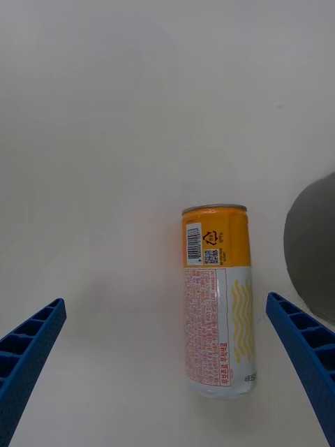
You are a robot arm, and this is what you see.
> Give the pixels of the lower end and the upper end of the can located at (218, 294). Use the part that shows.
(218, 398) and (217, 204)
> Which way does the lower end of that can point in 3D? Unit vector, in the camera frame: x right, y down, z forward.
[-0.02, 0.99, -0.16]
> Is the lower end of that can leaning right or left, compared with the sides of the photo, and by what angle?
0°
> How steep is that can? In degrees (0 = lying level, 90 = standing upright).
1°
